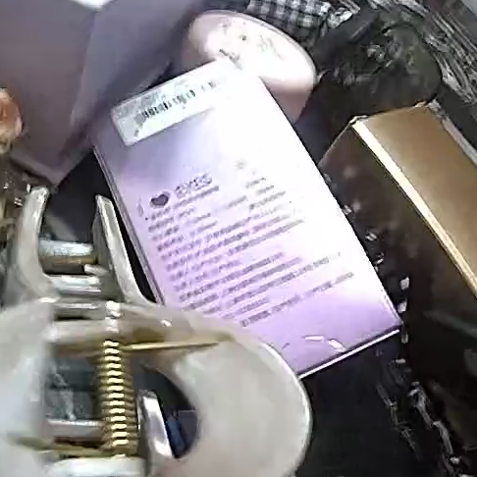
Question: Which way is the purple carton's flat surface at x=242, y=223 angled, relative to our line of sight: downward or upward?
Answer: up

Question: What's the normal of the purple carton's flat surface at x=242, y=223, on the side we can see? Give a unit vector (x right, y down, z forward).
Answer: [-0.01, -0.41, -0.91]

